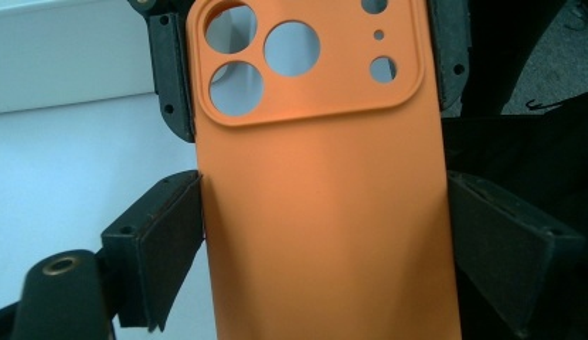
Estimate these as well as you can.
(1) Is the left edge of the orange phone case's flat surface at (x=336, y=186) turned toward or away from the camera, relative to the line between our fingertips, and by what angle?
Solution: away from the camera by 4°
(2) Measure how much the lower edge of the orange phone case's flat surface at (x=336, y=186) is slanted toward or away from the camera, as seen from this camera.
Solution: away from the camera by 3°
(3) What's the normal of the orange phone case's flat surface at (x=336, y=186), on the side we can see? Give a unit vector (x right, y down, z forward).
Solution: [-0.05, 0.00, -1.00]
